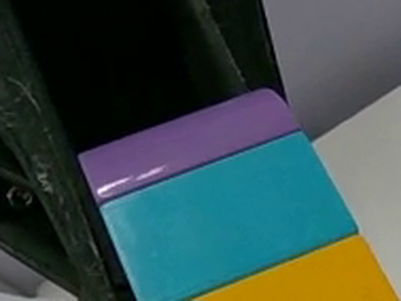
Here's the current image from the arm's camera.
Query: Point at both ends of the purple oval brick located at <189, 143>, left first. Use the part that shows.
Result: <88, 180> and <289, 106>
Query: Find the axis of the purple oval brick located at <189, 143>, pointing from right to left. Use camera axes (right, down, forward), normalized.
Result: (-0.93, 0.35, -0.12)
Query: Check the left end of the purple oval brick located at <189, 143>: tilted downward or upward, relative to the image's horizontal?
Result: Downward
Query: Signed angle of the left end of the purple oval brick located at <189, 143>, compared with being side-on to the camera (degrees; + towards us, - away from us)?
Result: 6
